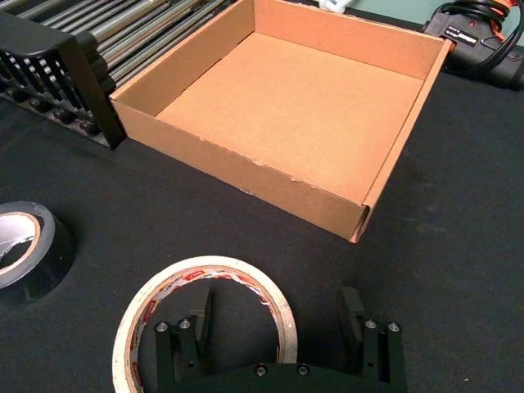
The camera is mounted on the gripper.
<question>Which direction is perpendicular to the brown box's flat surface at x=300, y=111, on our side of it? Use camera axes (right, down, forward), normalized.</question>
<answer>(-0.04, -0.59, -0.81)</answer>
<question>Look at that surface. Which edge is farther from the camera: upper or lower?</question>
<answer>The upper edge</answer>
